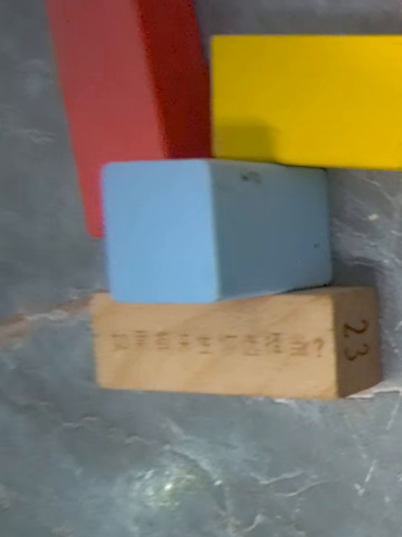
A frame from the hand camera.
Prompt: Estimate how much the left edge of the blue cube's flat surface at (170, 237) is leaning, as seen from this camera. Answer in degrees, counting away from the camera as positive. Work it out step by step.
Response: Normal (right, down, forward): x=-0.78, y=0.11, z=-0.61
Result: 53

